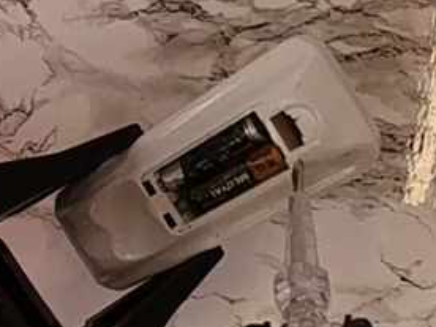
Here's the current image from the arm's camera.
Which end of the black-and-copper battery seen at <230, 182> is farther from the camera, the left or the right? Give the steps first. Ends: right <282, 153>; left <178, 211>
Axis, left to right (right, down, forward): [0.75, -0.44, -0.50]
Result: the left end
